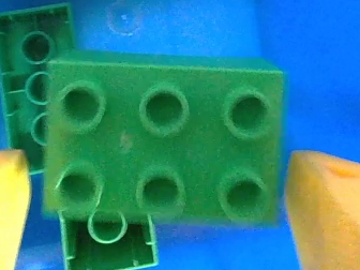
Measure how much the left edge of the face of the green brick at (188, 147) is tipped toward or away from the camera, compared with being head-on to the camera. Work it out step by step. Normal (right, down, forward): (0.06, 0.29, -0.95)
Result: Toward the camera by 5 deg
